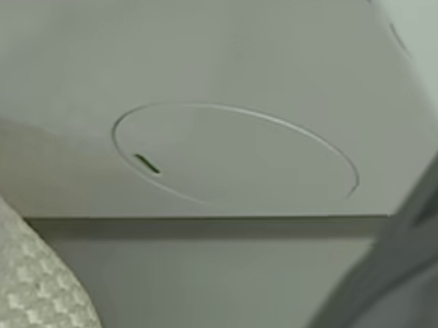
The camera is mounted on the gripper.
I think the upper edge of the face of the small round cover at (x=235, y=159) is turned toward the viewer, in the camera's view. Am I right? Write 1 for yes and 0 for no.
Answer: 1
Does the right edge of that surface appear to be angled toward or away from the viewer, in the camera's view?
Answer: Toward.
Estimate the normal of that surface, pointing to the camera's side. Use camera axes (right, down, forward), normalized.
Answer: (-0.27, 0.86, -0.43)
